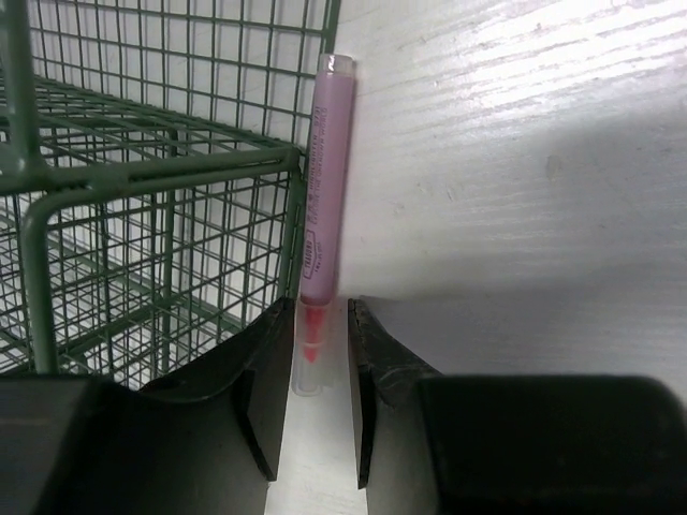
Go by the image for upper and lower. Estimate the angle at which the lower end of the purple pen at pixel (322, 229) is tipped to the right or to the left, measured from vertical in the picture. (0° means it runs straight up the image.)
Left by 6 degrees
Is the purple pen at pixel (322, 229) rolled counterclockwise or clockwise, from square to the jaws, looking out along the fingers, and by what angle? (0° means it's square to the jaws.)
CW by 7 degrees
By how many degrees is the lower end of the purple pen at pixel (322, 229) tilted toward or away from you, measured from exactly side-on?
Away by 21 degrees
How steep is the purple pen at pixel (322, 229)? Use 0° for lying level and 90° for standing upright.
1 degree
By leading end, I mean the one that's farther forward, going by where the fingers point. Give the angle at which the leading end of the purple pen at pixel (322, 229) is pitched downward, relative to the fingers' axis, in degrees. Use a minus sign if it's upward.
-62
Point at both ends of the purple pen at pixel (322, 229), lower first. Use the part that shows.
(305, 394) and (340, 55)
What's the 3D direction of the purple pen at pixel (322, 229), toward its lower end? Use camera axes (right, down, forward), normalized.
[-0.12, 0.92, 0.37]
